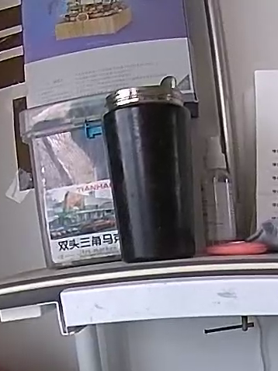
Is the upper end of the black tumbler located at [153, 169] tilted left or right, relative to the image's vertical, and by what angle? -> 7 deg left
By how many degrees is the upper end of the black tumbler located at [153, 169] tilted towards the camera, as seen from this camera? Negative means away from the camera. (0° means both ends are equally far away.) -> -7
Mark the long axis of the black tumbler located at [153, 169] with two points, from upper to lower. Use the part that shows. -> [142, 79] and [164, 261]
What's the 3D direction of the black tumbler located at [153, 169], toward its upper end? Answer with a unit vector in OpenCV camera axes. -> (-0.12, -0.99, 0.08)
